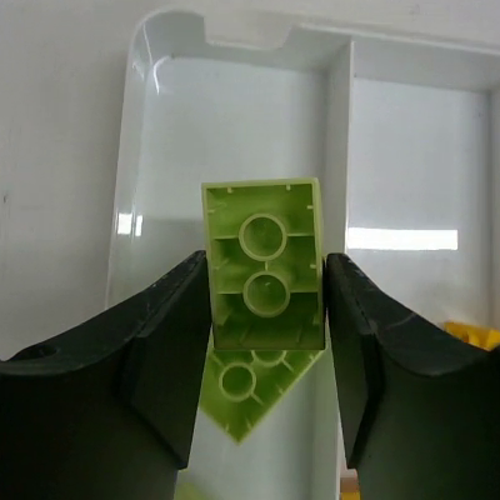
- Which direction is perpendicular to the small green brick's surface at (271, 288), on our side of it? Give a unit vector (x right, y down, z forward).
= (-0.20, 0.14, -0.97)
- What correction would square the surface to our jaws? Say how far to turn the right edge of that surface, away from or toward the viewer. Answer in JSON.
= {"turn": "away", "degrees": 6}
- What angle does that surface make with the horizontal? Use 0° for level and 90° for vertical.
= 20°
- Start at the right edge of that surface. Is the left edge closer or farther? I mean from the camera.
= farther
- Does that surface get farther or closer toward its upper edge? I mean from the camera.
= closer
